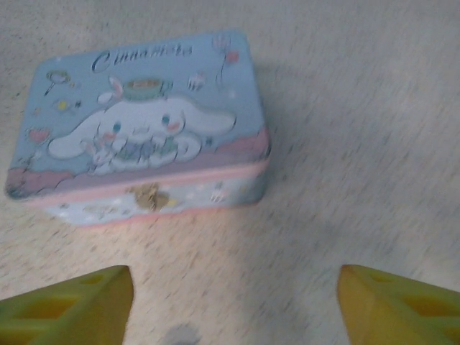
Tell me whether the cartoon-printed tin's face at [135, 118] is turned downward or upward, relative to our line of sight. up
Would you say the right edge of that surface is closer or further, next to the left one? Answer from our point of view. closer
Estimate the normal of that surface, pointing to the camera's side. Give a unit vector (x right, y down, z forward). (-0.08, -0.45, -0.89)
